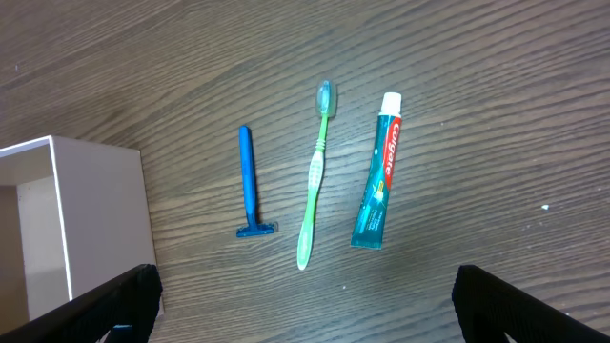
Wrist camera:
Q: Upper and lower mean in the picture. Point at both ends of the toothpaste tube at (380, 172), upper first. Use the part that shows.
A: (394, 93) and (366, 249)
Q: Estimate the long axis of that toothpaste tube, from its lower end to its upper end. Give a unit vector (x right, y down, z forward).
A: [0.17, -0.98, -0.03]
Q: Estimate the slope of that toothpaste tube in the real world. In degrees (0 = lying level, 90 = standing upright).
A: 3 deg
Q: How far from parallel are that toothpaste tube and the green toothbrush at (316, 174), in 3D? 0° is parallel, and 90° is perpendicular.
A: 2 deg
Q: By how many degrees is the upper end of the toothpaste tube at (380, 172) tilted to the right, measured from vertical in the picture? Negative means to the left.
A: 10
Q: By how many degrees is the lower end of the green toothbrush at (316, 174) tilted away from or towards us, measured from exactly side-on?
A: 0 deg
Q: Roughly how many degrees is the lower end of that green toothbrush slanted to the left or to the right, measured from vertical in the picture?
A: 9 deg left
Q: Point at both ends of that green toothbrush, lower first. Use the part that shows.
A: (300, 269) and (331, 80)
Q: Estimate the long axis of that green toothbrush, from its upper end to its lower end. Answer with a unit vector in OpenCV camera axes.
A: [-0.16, 0.99, -0.01]
